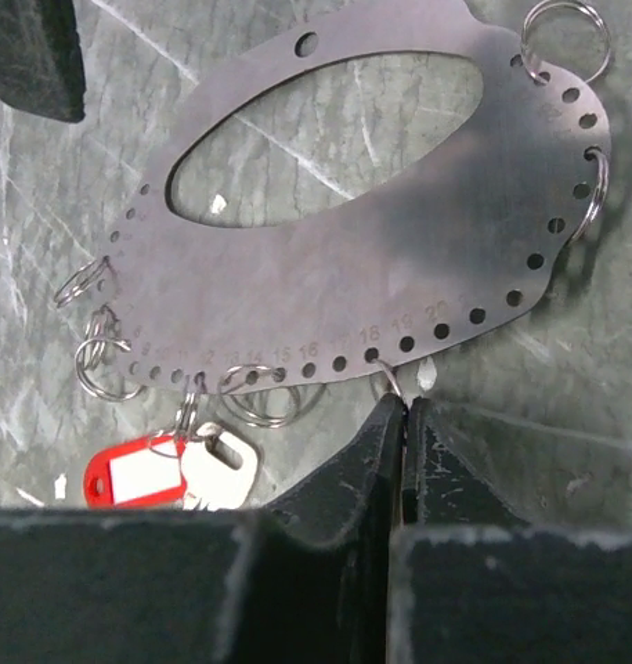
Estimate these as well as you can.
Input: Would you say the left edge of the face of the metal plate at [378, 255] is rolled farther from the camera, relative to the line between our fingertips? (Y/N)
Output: Y
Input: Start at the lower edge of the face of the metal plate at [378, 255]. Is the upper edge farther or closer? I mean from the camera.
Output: farther
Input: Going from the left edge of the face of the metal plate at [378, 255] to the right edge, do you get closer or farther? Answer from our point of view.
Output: closer
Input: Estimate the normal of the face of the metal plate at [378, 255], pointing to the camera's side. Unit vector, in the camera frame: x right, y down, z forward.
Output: x=-0.56, y=-0.21, z=-0.80
